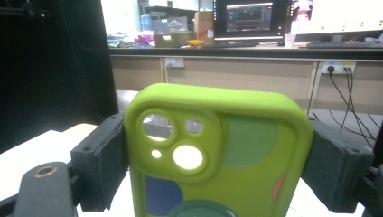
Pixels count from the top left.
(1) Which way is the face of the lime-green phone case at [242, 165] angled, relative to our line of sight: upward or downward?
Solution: down
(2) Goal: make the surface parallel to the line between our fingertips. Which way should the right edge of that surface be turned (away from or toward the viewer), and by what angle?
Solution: turn it away from the viewer by 5 degrees
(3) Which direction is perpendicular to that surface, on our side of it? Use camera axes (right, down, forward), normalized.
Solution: (-0.09, 0.29, -0.95)
